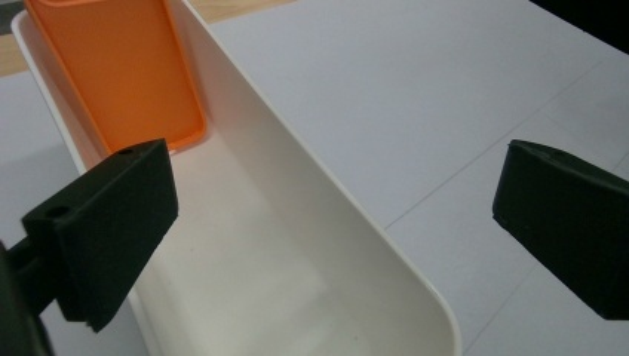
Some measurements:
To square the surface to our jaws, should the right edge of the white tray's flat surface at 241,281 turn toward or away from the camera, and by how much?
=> Turn it 8° toward the camera
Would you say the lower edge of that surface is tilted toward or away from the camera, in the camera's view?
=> Toward the camera
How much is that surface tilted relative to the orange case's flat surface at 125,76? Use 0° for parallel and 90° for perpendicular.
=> 63°
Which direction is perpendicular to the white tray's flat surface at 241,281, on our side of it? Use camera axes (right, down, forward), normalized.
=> (0.14, -0.55, -0.82)
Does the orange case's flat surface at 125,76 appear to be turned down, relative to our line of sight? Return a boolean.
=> True
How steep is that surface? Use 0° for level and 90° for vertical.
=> 63°
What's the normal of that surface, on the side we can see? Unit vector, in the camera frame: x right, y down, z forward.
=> (0.55, 0.40, -0.73)
